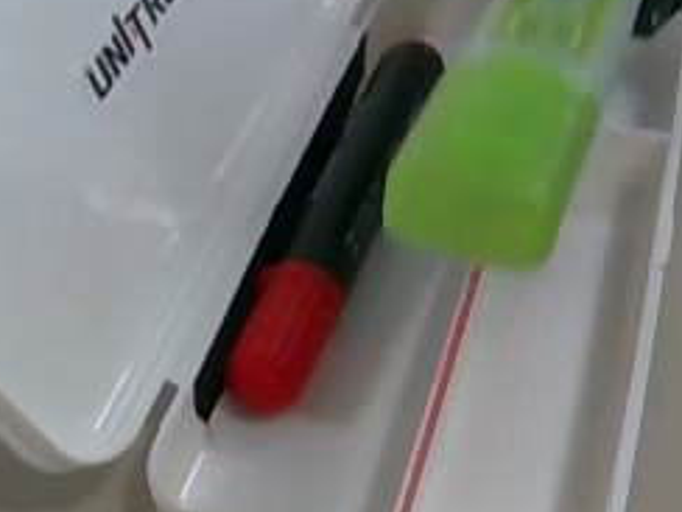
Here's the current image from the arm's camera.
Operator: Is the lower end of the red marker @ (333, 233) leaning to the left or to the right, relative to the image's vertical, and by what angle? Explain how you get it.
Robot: Ends: lower (253, 413); upper (418, 40)
Result: left by 24 degrees
